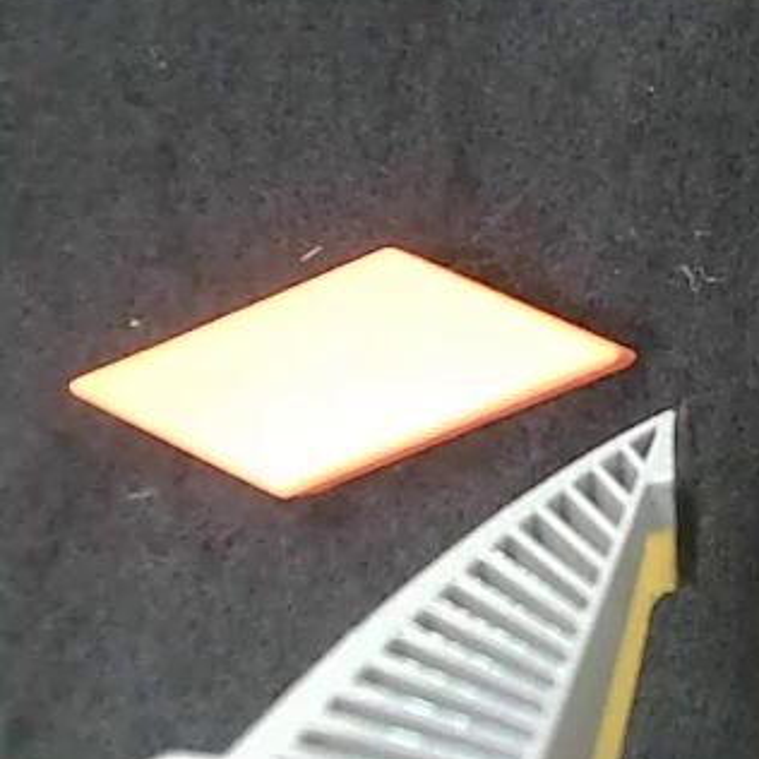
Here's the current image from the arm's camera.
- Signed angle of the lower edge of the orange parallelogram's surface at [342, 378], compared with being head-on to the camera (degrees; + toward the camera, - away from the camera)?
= 8
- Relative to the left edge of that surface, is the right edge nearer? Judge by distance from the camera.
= Yep
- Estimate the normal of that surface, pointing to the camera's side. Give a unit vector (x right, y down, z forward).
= x=-0.47, y=-0.13, z=-0.87
